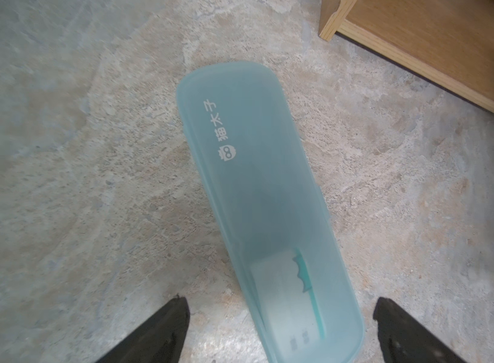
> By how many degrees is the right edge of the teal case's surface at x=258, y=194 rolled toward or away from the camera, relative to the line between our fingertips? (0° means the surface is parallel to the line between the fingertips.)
26° away
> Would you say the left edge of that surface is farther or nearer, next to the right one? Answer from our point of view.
Nearer
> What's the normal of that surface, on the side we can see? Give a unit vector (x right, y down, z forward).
x=0.27, y=-0.23, z=-0.93
